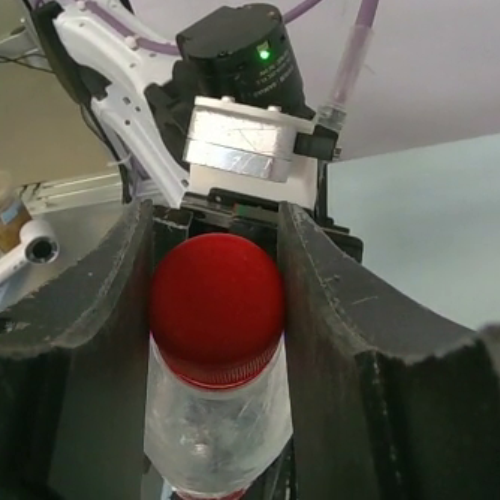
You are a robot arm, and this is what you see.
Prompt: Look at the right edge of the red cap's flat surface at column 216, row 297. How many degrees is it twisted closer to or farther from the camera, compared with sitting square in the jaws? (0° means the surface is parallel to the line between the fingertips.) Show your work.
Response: Normal (right, down, forward): (0.10, -0.42, -0.90)
Line between the fingertips: (1.00, -0.01, 0.03)
Result: Farther from the camera by 4 degrees.

